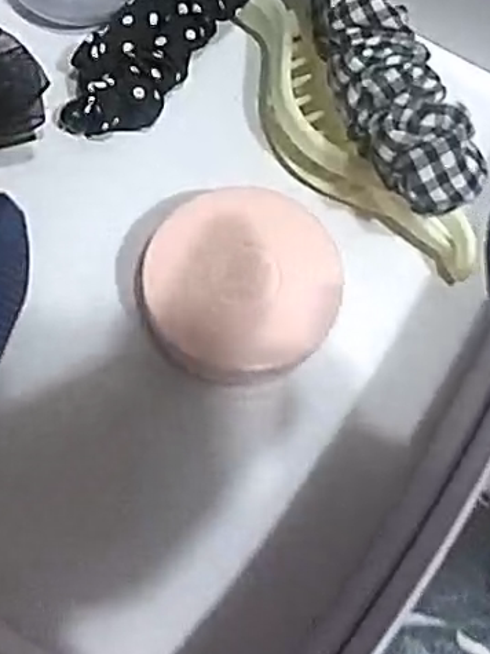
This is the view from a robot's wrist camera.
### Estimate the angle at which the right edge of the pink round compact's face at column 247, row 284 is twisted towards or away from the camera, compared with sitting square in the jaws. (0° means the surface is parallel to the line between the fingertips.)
2° away

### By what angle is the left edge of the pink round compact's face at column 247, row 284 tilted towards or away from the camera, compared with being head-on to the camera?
2° towards

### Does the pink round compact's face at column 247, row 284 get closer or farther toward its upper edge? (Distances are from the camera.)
farther

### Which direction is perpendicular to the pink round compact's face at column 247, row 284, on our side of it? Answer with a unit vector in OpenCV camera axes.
[0.03, -0.21, -0.98]

